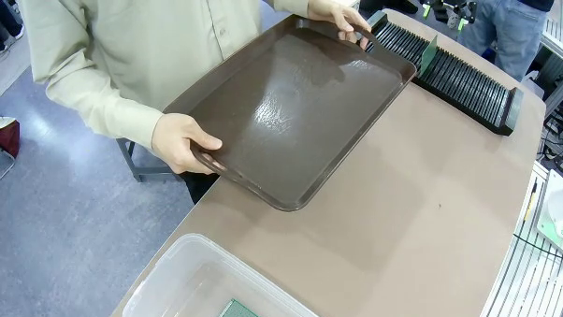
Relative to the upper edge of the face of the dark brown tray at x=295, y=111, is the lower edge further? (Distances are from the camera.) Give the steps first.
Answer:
Normal (right, down, forward): x=-0.06, y=-0.53, z=-0.84
Result: nope
